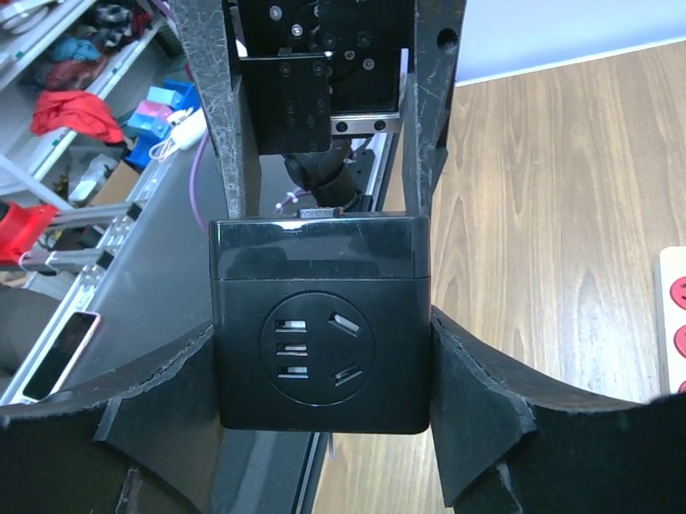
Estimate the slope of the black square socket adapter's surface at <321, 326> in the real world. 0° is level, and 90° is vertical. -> 43°.
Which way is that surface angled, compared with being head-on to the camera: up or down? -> Down.
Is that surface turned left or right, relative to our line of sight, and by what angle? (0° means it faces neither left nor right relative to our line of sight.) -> Left by 8°.
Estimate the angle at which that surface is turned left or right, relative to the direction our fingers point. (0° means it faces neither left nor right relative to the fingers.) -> Left by 6°.
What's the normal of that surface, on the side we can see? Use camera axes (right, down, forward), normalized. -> (-0.09, 0.08, -0.99)
